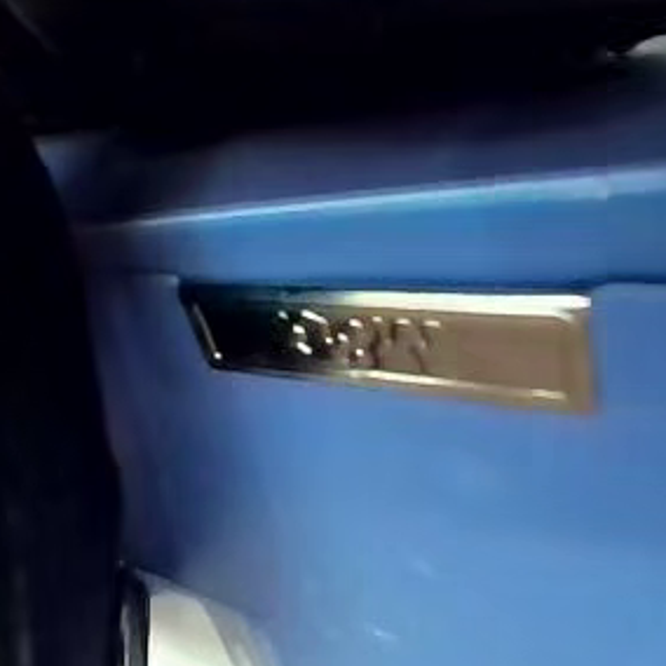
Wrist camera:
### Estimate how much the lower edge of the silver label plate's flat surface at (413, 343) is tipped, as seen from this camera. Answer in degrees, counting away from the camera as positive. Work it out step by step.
Normal (right, down, forward): x=-0.24, y=0.56, z=-0.80
Result: 35

